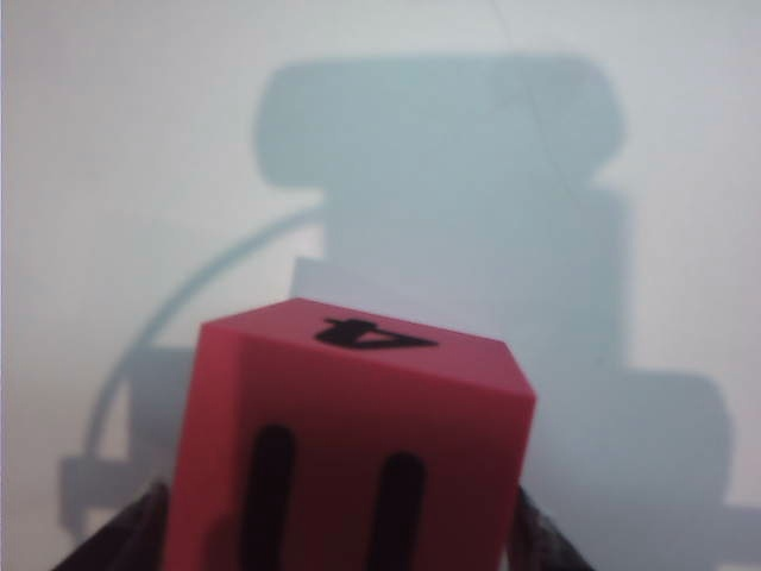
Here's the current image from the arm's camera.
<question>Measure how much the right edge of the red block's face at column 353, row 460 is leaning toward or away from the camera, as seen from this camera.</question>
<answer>toward by 10 deg</answer>
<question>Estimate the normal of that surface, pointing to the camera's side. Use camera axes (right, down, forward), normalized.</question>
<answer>x=-0.12, y=0.03, z=-0.99</answer>
